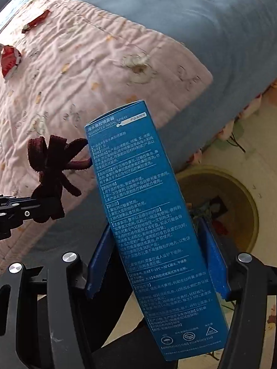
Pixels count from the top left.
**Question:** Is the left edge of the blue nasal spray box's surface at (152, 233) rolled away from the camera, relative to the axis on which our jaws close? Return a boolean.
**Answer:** true

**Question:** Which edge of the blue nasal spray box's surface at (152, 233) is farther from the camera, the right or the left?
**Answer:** left

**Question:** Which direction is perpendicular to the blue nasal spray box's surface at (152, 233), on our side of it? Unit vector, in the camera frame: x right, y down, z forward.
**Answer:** x=-0.25, y=-0.16, z=-0.96

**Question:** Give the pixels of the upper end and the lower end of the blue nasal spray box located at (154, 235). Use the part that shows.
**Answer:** (114, 108) and (200, 357)

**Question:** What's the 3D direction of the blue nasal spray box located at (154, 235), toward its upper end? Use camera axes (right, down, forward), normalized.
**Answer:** x=-0.30, y=-0.93, z=0.23

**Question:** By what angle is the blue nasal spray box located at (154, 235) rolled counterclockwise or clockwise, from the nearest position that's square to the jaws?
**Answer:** counterclockwise by 22°

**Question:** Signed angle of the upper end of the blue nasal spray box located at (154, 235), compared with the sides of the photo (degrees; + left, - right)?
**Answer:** 19

